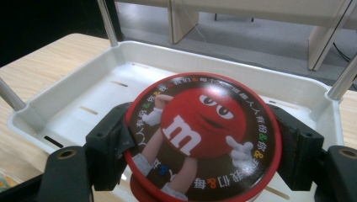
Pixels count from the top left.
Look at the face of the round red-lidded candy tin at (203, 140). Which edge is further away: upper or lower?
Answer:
upper
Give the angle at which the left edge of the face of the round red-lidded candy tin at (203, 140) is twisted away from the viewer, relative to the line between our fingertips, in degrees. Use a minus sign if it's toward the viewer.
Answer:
0
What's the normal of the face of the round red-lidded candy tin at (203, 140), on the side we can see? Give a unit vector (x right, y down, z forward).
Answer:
x=0.00, y=-0.62, z=-0.78
